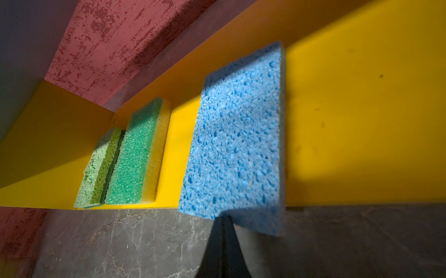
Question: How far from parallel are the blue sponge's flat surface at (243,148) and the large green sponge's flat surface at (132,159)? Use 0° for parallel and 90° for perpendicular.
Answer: 1°

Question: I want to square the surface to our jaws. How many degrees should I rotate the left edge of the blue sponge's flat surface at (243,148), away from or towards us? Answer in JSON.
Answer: {"turn": "towards", "degrees": 36}

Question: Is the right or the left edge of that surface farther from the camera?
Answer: the left edge

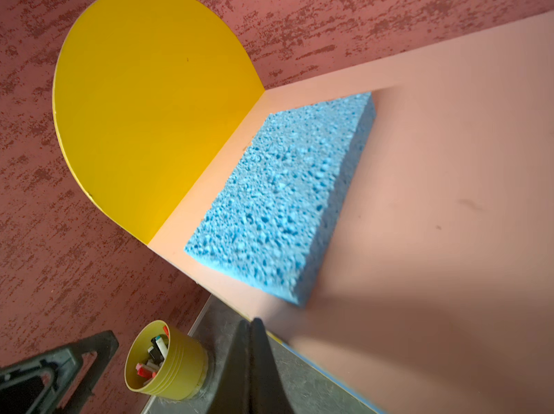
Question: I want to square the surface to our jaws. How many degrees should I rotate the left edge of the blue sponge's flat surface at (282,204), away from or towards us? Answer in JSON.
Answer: {"turn": "towards", "degrees": 31}

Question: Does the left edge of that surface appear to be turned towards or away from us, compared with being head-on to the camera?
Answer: away

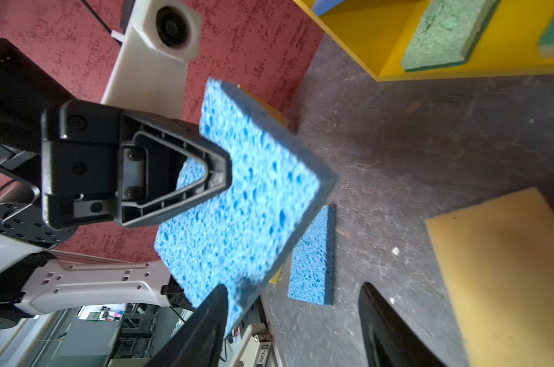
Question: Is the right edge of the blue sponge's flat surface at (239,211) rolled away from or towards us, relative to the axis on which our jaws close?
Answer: towards

